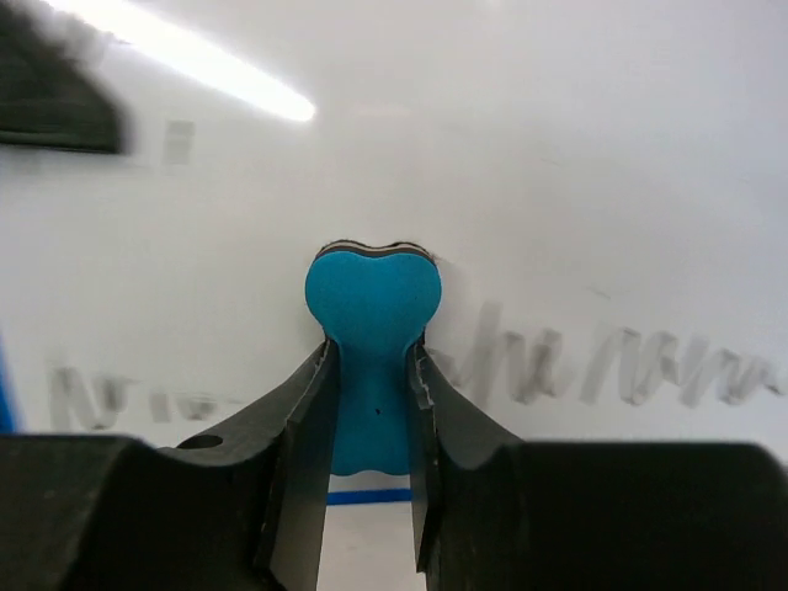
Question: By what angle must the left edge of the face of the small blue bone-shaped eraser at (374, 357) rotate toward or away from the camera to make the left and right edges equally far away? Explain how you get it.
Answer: Normal (right, down, forward): (0.05, 0.34, -0.94)
Result: Turn it 1 deg away from the camera.

